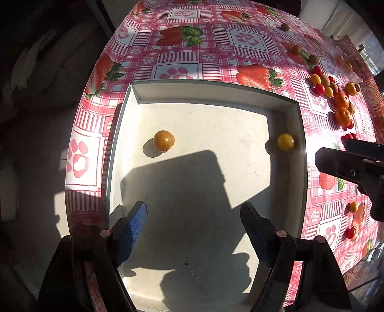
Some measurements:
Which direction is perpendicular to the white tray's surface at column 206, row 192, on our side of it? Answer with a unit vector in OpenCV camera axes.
(-0.03, -0.19, -0.98)
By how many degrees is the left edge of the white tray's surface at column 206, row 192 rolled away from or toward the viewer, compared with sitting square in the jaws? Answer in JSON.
{"direction": "away", "degrees": 2}
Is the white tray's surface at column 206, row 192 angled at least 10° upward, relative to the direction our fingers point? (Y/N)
Y
